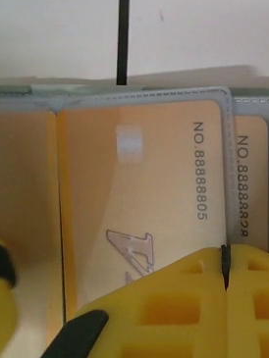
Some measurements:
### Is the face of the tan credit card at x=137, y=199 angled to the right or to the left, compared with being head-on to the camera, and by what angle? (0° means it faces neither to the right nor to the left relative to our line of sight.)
35° left

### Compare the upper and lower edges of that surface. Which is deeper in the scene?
lower

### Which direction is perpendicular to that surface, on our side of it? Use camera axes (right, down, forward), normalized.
x=-0.57, y=0.16, z=-0.80

